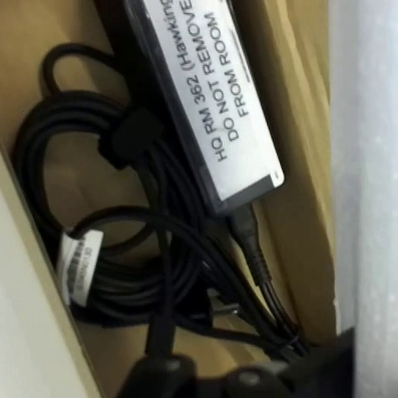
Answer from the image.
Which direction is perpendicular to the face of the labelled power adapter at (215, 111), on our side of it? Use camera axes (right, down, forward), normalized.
[0.08, 0.11, -0.99]
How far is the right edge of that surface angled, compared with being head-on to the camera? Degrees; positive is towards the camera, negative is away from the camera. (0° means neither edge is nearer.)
-6
